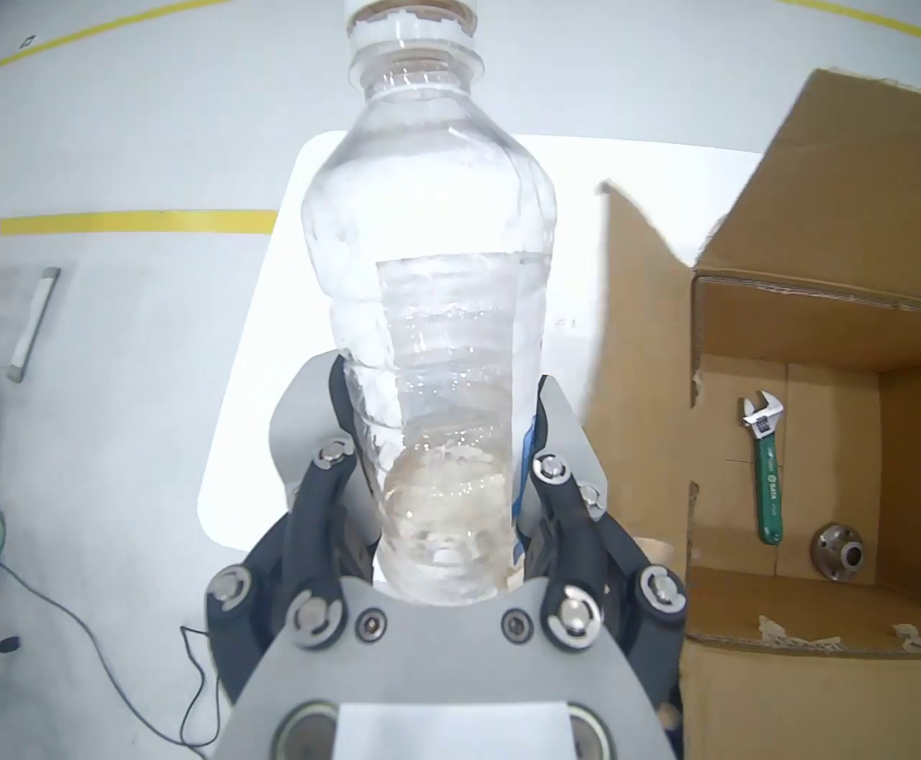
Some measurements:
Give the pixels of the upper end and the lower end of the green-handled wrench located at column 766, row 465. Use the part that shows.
column 760, row 390 and column 770, row 545
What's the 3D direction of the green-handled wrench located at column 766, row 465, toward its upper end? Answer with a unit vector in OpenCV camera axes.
x=0.08, y=-0.97, z=0.23
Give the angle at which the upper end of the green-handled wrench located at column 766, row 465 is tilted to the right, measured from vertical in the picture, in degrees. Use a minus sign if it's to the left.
-4
